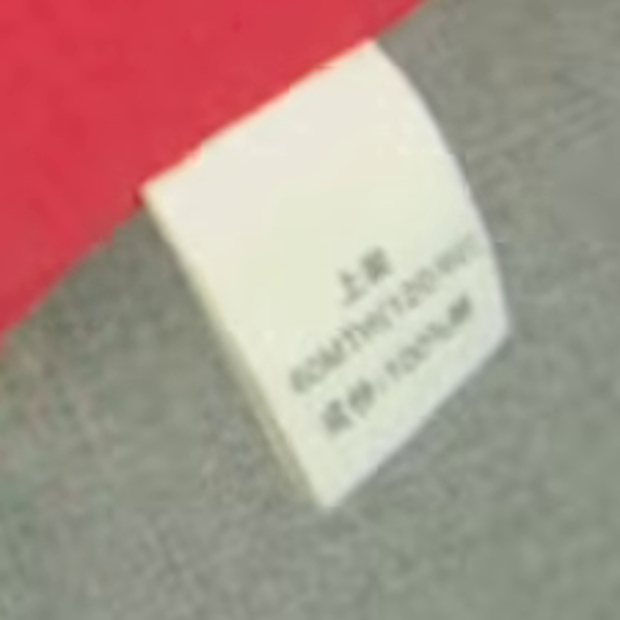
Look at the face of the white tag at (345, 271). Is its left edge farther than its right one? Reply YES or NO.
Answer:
NO
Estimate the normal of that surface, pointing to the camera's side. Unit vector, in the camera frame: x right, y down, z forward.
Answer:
[0.60, 0.11, -0.79]
